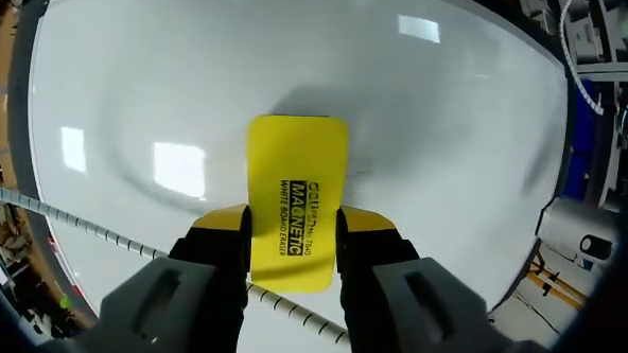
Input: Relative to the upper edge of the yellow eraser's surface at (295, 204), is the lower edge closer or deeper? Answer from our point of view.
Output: Deeper.
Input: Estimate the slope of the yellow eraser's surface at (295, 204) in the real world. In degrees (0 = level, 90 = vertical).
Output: 4°.
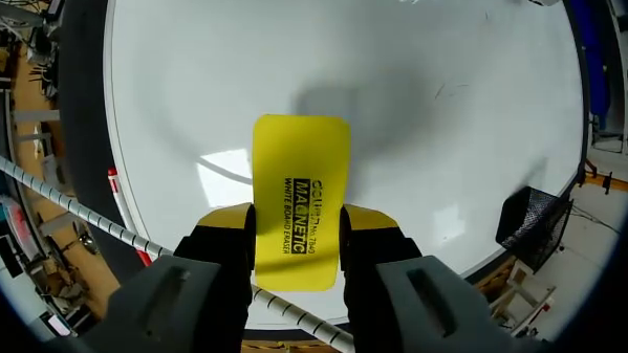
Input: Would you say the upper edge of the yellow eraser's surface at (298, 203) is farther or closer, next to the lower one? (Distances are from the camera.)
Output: Closer.
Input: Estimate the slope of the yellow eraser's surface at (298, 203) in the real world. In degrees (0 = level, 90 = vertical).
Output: 3°.
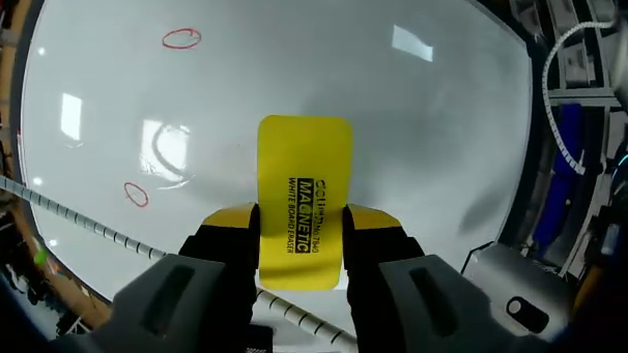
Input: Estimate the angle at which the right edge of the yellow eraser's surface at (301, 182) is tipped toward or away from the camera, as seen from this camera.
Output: 0°.
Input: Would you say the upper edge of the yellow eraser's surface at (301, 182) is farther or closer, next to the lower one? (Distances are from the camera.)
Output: Closer.
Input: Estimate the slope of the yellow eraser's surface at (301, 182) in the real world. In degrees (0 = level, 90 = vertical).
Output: 10°.
